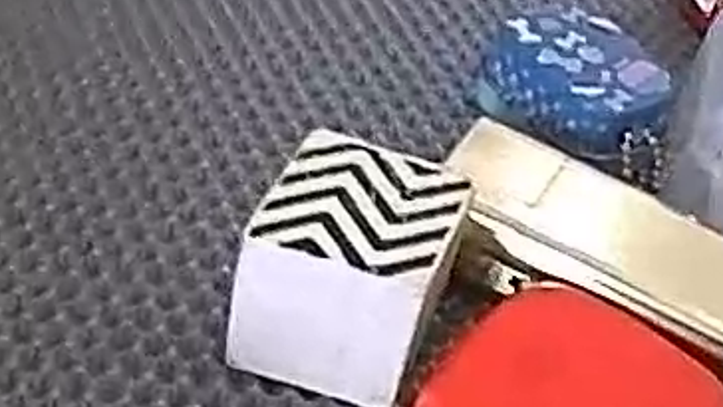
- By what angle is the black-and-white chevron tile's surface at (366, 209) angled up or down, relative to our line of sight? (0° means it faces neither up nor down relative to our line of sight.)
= up by 46 degrees
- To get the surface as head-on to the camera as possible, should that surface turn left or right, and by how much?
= turn it left by 12 degrees
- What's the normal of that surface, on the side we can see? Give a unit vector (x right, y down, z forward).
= x=0.14, y=-0.72, z=-0.68
